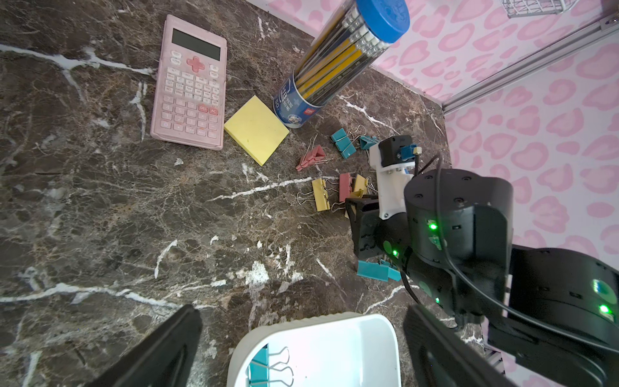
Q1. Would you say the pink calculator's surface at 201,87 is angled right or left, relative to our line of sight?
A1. right

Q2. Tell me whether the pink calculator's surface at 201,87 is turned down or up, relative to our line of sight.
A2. up

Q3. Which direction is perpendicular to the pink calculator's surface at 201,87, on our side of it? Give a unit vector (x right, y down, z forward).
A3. [0.55, -0.20, -0.81]

